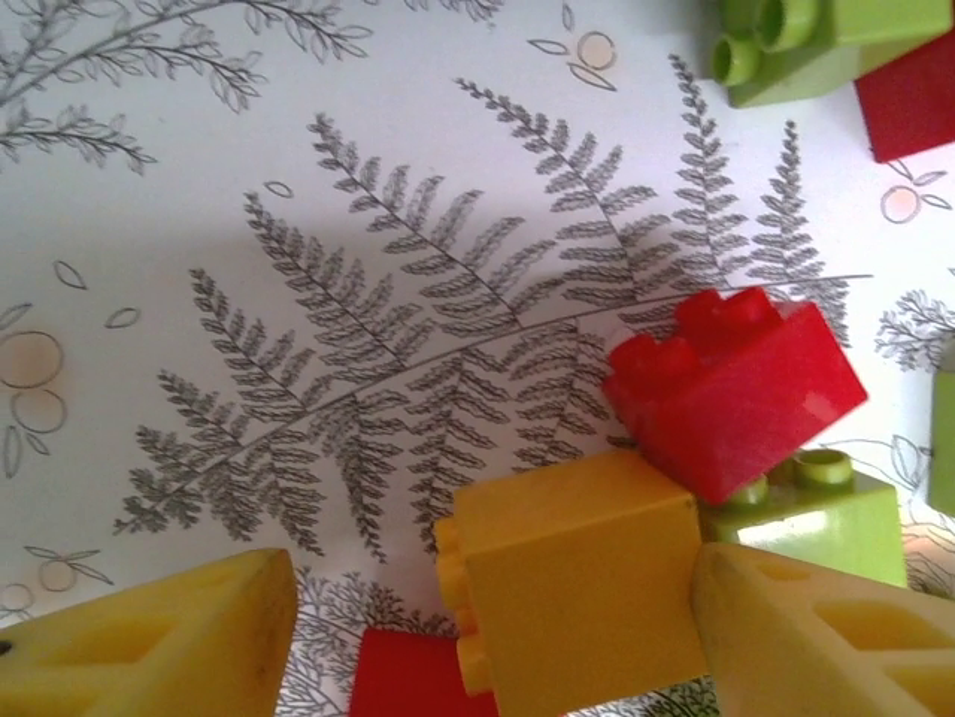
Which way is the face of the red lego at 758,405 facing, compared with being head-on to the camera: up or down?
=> down
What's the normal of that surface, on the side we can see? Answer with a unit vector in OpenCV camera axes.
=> x=0.05, y=0.09, z=-1.00
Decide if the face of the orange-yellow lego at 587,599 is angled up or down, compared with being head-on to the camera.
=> down
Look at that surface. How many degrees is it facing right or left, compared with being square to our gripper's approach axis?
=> right by 6°
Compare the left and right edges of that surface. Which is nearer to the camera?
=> the left edge
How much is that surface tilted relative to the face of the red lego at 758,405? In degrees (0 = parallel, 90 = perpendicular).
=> 2°
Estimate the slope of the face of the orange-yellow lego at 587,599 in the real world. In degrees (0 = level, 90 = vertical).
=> 0°
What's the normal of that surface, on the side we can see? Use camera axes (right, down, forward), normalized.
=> x=0.08, y=0.09, z=-0.99
